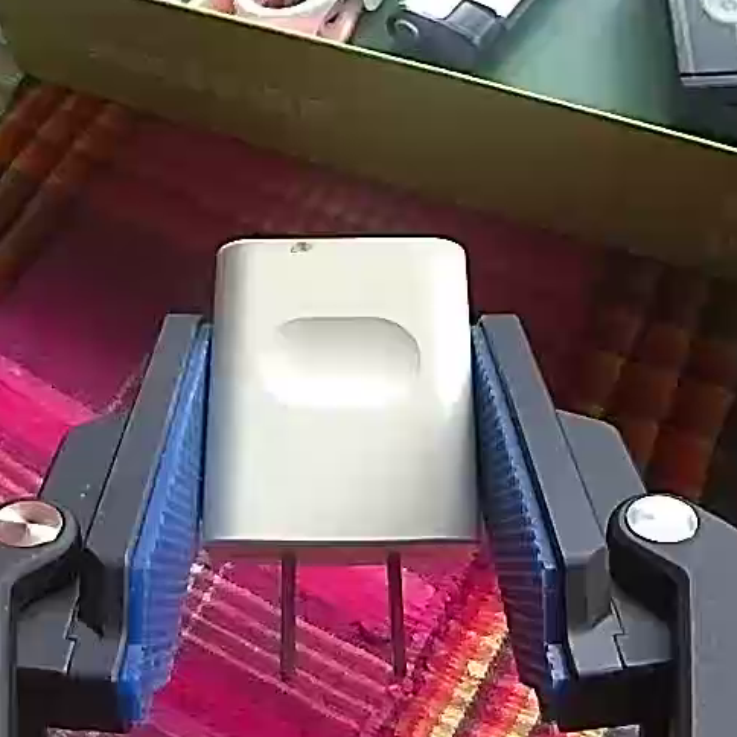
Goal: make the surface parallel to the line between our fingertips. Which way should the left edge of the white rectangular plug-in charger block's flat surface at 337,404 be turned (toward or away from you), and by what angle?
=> turn it 1° toward me
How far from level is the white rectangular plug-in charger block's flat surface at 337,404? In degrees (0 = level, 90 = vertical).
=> 10°
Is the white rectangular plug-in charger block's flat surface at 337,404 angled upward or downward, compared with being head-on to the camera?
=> up
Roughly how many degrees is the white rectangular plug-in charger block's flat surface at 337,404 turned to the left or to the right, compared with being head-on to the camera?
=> 0°
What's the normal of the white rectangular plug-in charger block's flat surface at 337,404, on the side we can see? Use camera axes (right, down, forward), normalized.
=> [0.03, -0.29, -0.96]
